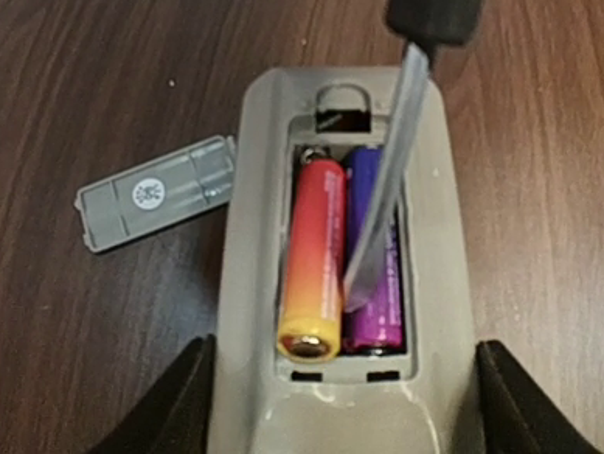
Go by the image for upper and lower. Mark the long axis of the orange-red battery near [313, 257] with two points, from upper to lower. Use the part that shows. [320, 152] and [307, 362]
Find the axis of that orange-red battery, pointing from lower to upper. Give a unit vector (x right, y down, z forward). (0.07, -0.78, 0.63)
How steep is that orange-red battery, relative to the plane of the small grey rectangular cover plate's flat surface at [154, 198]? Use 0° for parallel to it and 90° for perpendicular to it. 20 degrees
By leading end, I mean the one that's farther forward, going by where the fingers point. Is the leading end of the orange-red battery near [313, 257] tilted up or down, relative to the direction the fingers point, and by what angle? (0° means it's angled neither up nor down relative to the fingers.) up by 12 degrees
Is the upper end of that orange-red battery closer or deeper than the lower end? deeper
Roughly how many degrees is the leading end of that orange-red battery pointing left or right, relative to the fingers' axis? 0 degrees
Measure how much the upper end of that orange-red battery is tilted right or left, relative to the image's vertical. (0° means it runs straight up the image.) right by 4 degrees
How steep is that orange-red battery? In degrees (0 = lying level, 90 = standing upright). 21 degrees
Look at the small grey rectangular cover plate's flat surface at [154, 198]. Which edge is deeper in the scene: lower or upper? upper
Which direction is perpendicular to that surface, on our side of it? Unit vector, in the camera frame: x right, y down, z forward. (-0.05, -0.33, -0.94)
